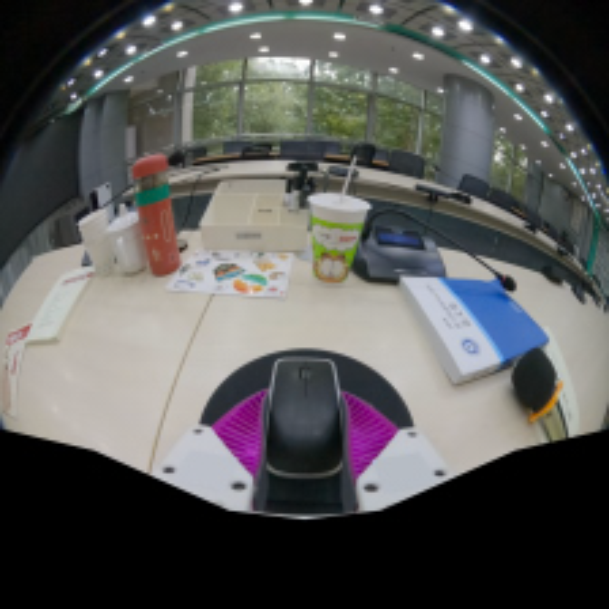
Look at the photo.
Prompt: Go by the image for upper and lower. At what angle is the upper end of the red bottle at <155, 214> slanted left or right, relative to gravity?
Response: right by 1°

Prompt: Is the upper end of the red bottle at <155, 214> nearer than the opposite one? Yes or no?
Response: yes

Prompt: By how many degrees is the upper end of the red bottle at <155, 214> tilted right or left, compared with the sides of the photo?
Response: left by 9°

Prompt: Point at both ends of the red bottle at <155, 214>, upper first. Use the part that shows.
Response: <149, 156> and <167, 273>

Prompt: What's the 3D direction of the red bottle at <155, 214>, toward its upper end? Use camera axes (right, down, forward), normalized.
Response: (0.05, -0.80, -0.60)

